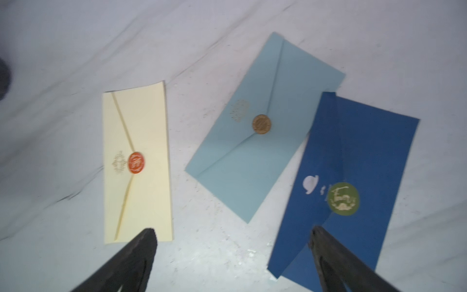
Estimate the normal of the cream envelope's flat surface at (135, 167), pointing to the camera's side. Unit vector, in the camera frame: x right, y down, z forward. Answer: x=-0.16, y=-0.08, z=-0.98
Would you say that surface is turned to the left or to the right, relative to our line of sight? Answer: Left
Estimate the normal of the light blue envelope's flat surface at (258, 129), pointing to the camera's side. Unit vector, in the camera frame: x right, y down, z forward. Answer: x=-0.16, y=-0.08, z=-0.98
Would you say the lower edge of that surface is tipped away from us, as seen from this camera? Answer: Nope
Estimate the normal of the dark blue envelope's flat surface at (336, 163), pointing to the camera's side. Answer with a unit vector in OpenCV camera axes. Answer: x=-0.15, y=-0.08, z=-0.99
